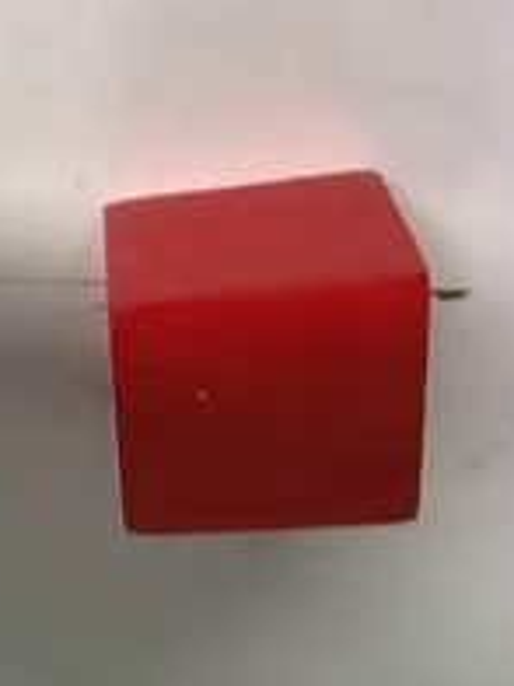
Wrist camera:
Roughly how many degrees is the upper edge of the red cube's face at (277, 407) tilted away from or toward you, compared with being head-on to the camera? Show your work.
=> Normal (right, down, forward): [0.12, 0.44, -0.89]
Result: Toward by 29 degrees.
